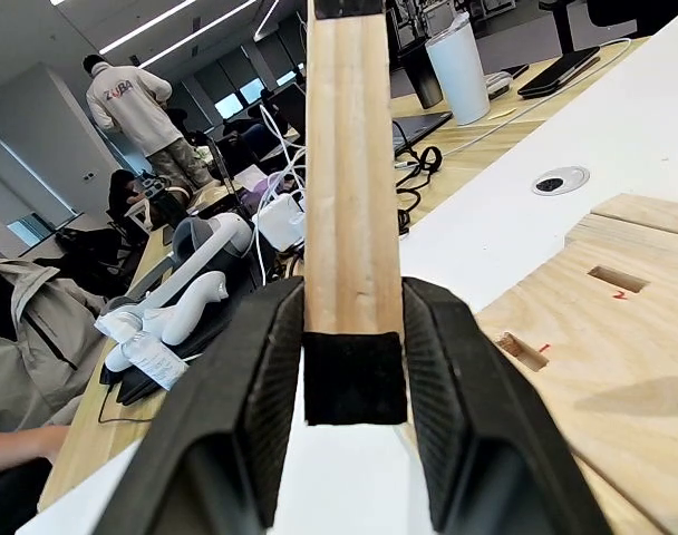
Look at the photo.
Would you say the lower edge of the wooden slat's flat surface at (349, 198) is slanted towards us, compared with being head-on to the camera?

Yes

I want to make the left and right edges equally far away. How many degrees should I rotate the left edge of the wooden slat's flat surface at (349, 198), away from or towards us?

Turn it towards us by 4°

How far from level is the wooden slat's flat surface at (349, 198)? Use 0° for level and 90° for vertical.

47°

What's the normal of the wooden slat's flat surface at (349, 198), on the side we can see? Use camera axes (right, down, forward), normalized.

x=-0.10, y=-0.26, z=-0.96

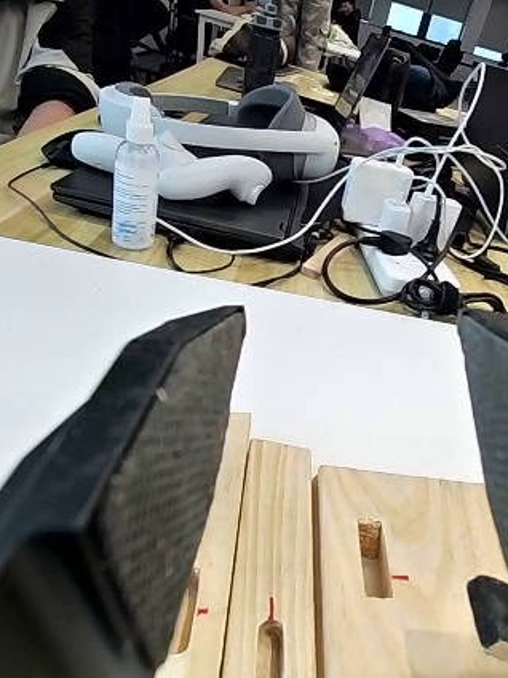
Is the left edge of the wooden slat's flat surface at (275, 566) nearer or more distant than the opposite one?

Nearer

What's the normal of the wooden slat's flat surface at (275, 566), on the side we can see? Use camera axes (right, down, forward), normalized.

x=0.12, y=-0.79, z=-0.60

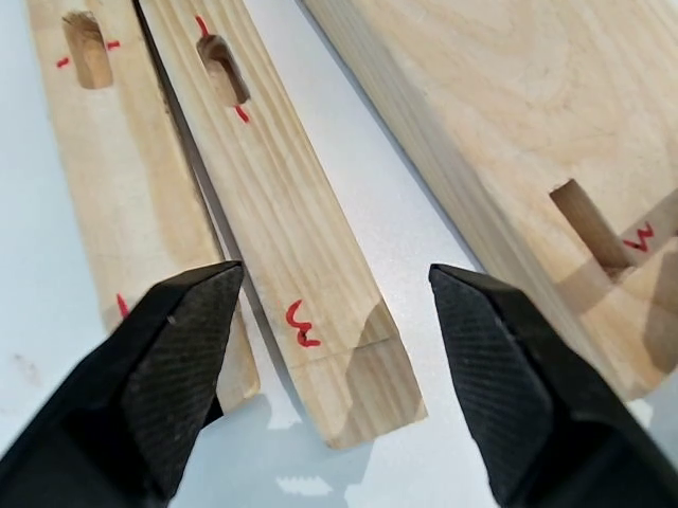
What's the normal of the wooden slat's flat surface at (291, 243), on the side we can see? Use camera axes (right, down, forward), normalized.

x=0.11, y=-0.23, z=-0.97

